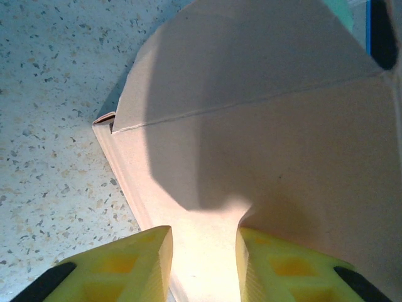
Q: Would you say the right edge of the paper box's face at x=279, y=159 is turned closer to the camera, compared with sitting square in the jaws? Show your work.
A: Normal (right, down, forward): (-0.56, 0.39, -0.73)
Line between the fingertips: (1.00, 0.00, -0.02)
Result: yes
